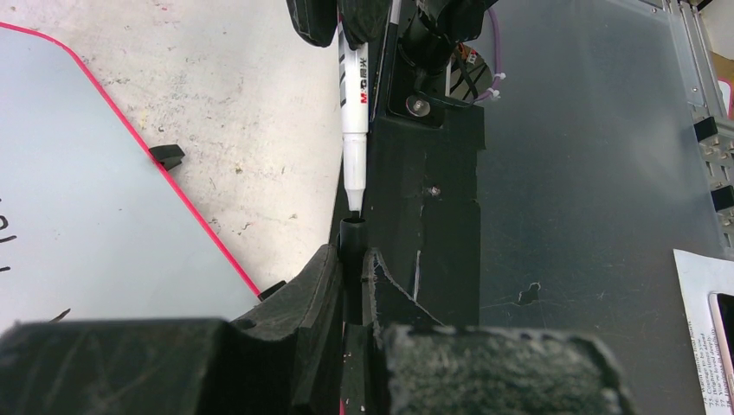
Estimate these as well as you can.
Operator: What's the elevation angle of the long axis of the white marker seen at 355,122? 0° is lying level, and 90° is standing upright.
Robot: 36 deg
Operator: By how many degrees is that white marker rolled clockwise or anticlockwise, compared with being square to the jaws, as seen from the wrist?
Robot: 0 deg
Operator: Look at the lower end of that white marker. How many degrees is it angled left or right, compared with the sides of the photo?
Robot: right by 1 deg
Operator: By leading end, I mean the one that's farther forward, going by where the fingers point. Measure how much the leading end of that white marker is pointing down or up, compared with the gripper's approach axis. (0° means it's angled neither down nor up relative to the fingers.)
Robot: up by 56 deg
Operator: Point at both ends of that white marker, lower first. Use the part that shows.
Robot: 355,213 and 354,22
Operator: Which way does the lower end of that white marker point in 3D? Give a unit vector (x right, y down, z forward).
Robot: x=0.00, y=0.96, z=0.27
